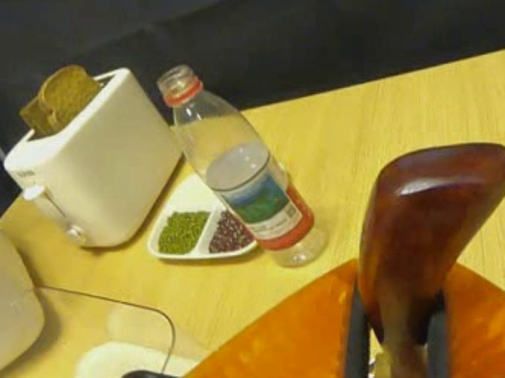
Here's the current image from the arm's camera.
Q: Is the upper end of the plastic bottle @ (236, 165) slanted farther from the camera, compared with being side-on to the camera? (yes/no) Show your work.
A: Ends: upper (170, 69); lower (311, 257)
Axis, lower to upper (right, down, forward): [-0.50, -0.74, -0.44]
Result: no
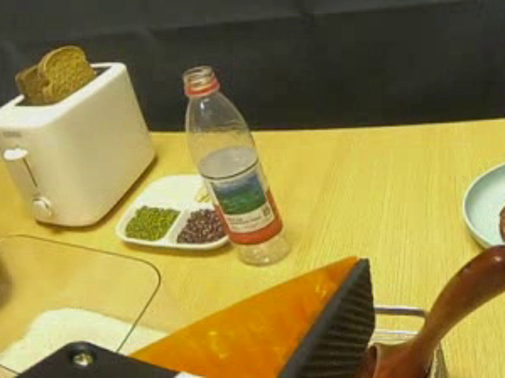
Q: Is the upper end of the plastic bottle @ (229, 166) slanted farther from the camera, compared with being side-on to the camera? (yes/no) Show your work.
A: Ends: upper (196, 67); lower (271, 263)
Axis, lower to upper (right, down, forward): [-0.29, -0.87, -0.40]
Result: no
